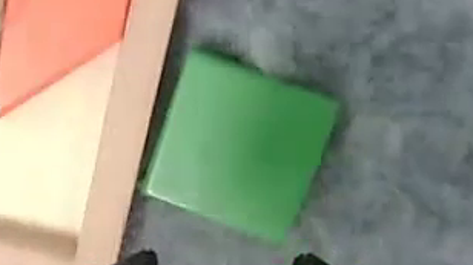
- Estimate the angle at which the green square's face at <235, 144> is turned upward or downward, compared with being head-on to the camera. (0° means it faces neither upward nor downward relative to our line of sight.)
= downward by 14 deg
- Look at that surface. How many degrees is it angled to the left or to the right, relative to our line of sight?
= to the right by 4 deg
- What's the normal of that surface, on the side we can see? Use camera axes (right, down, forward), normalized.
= (0.07, 0.22, -0.97)
